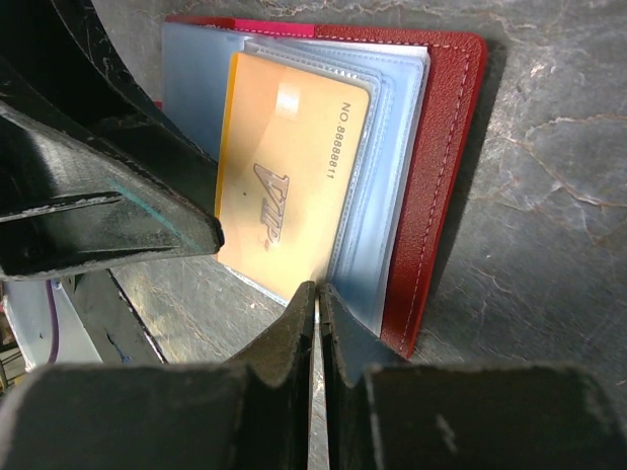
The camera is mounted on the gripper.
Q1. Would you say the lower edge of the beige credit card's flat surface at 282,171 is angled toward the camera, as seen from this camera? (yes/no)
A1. no

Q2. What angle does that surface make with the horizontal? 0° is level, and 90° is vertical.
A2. 9 degrees

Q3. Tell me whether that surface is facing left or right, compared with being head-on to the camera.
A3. left

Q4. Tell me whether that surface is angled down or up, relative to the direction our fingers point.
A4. up

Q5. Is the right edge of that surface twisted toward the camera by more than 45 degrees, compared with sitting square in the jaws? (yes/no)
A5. no

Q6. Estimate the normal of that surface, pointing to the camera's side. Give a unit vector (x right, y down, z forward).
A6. [-0.56, 0.27, -0.78]

